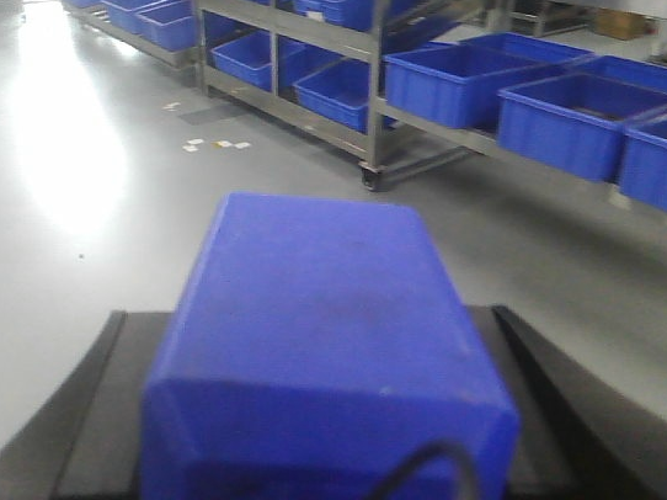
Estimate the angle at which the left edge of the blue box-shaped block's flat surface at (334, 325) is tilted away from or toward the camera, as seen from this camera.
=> toward by 4 deg
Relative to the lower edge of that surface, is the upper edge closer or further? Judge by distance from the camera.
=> further
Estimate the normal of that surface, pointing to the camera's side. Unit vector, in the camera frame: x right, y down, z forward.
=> x=0.04, y=-0.87, z=-0.49
